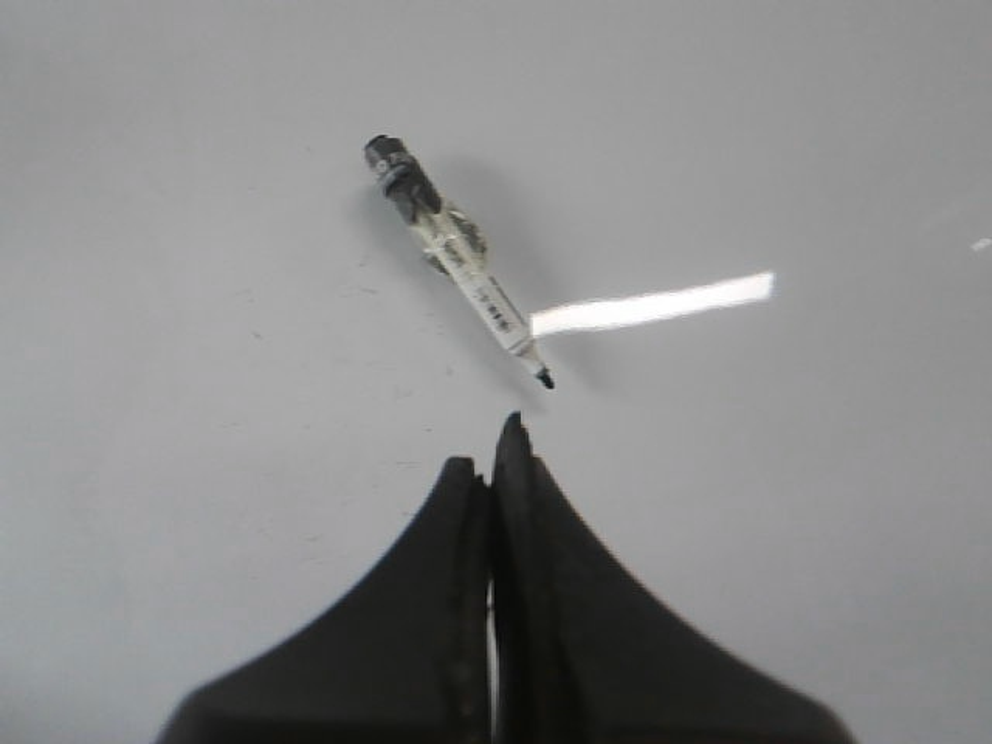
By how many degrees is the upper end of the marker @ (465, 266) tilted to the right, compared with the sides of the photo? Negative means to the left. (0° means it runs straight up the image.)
-36
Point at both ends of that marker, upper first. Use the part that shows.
(373, 138) and (553, 387)
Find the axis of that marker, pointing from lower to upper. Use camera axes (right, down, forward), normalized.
(-0.58, -0.81, -0.10)
